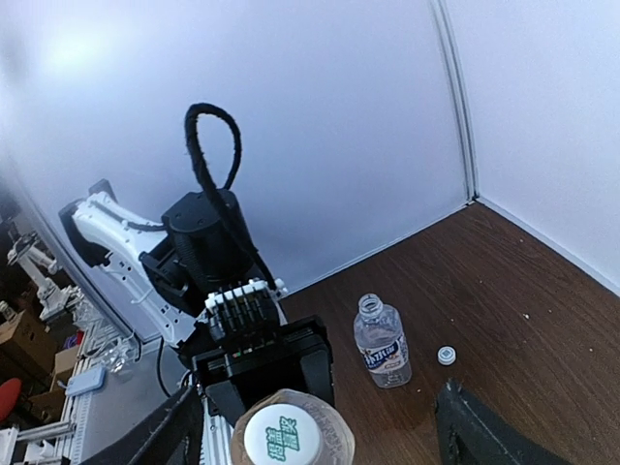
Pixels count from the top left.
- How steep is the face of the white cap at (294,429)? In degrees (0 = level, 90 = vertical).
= 24 degrees
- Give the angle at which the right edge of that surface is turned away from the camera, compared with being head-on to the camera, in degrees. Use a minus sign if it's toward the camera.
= -4
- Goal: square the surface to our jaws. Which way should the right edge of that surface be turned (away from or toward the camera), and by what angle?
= 0 degrees
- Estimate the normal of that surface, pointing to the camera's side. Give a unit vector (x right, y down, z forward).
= [-0.03, -0.64, -0.77]
